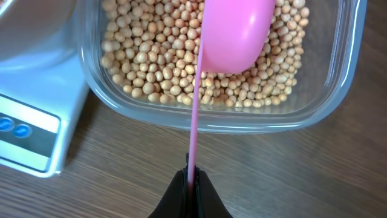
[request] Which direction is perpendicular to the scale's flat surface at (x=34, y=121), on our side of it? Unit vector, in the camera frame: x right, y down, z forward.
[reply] x=0.04, y=0.22, z=-0.97
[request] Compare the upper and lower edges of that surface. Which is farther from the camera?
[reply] The lower edge
